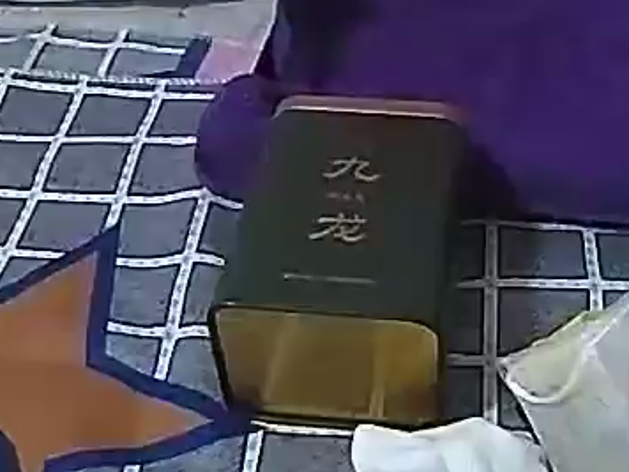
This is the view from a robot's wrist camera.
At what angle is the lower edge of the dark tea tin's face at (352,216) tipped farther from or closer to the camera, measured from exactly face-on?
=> closer by 47°
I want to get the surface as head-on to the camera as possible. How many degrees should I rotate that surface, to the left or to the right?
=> turn it right by 3°
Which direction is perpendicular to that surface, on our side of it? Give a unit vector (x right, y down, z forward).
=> (-0.06, -0.72, -0.69)
